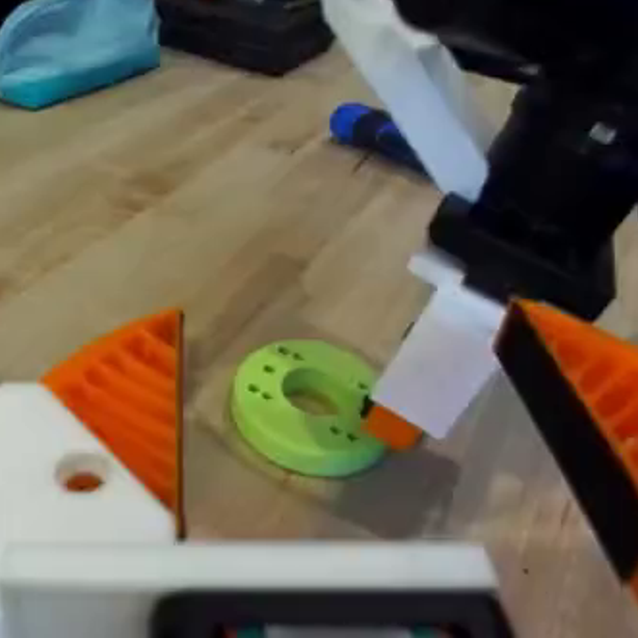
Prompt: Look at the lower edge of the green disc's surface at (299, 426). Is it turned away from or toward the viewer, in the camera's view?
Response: toward the viewer

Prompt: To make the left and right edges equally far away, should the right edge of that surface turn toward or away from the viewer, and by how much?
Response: turn it toward the viewer by 14°

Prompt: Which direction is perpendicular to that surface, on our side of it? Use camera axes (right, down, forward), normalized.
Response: x=0.19, y=-0.77, z=-0.61

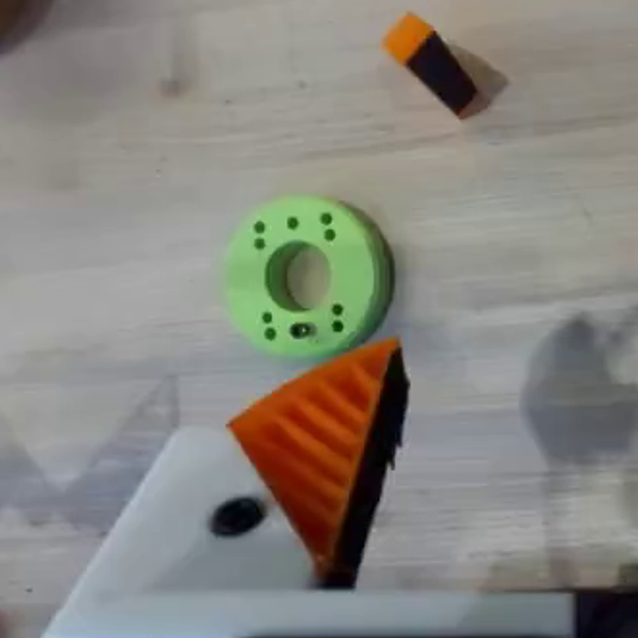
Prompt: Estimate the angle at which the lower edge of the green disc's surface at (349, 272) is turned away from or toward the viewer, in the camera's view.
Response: toward the viewer by 4°

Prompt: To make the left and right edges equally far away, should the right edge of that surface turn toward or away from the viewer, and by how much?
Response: turn it away from the viewer by 25°

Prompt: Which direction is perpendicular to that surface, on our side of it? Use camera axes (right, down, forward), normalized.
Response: x=-0.45, y=0.00, z=-0.89

